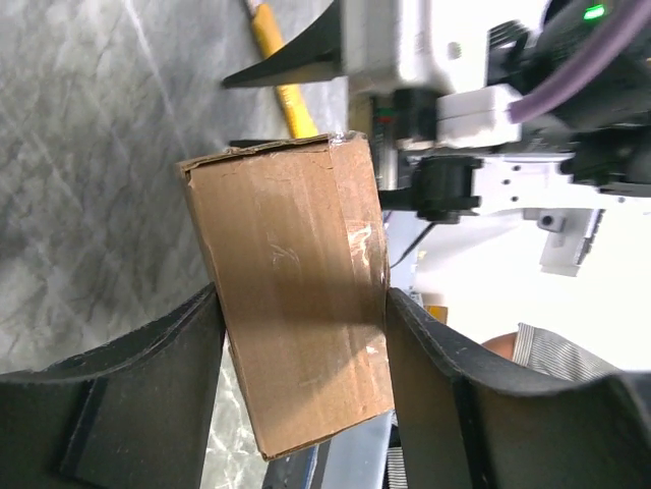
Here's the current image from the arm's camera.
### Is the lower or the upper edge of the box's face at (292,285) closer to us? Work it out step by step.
Normal (right, down, forward): x=0.21, y=0.15, z=-0.97
Result: upper

